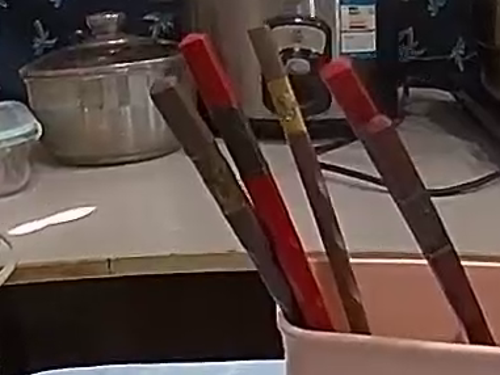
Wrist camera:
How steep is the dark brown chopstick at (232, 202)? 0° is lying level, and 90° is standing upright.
67°
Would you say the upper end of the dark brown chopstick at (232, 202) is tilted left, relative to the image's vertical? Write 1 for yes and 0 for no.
1
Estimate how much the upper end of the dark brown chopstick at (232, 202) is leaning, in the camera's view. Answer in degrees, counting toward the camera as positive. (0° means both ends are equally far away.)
26
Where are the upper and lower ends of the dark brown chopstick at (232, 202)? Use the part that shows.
(162, 80) and (298, 326)
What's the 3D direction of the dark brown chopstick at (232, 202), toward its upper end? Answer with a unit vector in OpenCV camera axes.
x=-0.41, y=-0.81, z=-0.42
